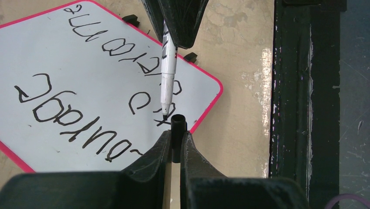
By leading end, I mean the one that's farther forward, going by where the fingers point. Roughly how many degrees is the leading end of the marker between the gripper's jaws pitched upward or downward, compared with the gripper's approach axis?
Up by 57 degrees.
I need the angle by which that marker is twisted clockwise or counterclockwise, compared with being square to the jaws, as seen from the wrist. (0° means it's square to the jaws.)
CW by 3 degrees.
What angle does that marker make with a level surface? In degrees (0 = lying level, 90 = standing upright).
22 degrees.
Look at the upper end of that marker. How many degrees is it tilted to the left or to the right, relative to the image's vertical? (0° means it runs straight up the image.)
Right by 2 degrees.
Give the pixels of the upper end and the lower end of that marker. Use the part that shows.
column 169, row 22 and column 166, row 119
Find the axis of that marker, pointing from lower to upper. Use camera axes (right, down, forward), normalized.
x=0.05, y=-0.96, z=-0.26
